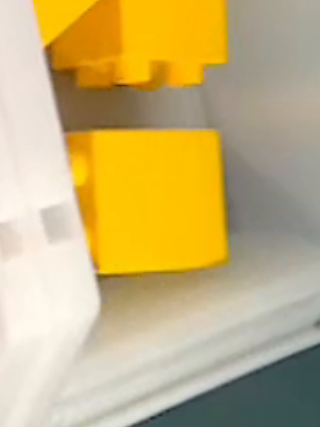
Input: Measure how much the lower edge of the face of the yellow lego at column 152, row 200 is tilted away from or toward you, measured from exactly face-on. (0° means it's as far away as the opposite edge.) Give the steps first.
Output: Normal (right, down, forward): (0.62, 0.02, -0.79)
Result: away from me by 1 degree
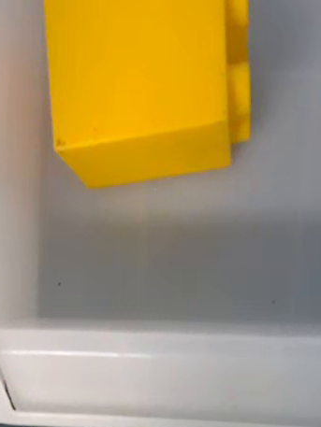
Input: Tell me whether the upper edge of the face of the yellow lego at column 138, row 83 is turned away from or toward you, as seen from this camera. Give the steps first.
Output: Normal (right, down, forward): (-0.12, -0.20, -0.97)
Result: away from me
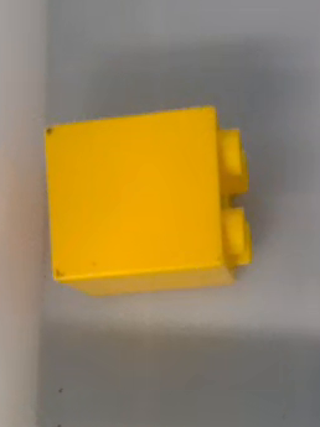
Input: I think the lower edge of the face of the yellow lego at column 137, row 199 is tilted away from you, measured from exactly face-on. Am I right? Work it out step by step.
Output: Normal (right, down, forward): (-0.15, -0.18, -0.97)
Result: no
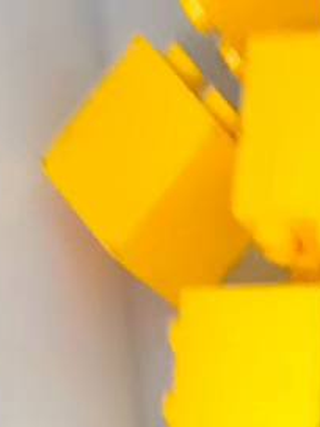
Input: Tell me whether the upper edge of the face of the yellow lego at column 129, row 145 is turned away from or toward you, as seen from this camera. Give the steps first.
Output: Normal (right, down, forward): (-0.53, -0.42, -0.73)
Result: away from me
